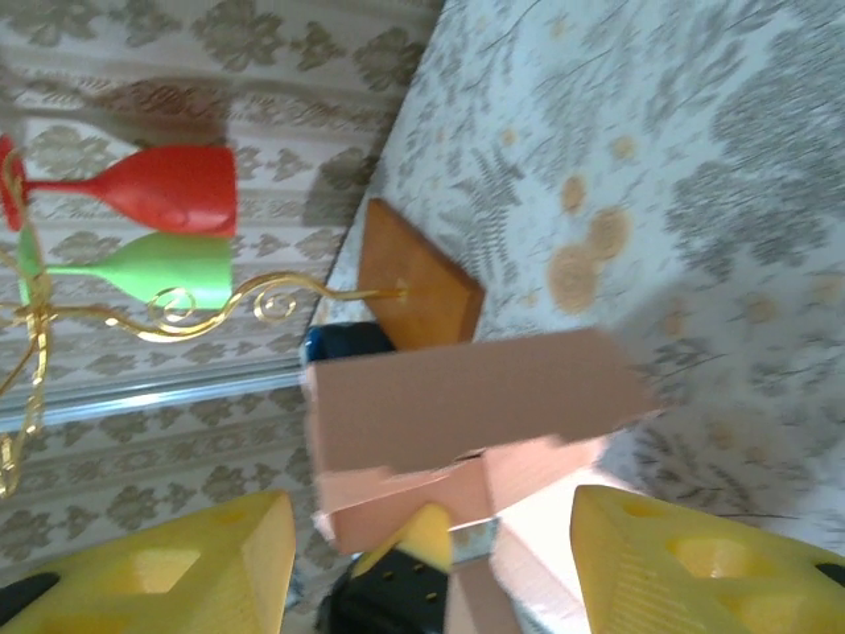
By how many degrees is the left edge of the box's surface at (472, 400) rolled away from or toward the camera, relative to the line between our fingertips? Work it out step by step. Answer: Normal (right, down, forward): [0.04, -0.74, -0.67]
Line between the fingertips: [1.00, -0.02, -0.01]
Result: Toward by 3°.
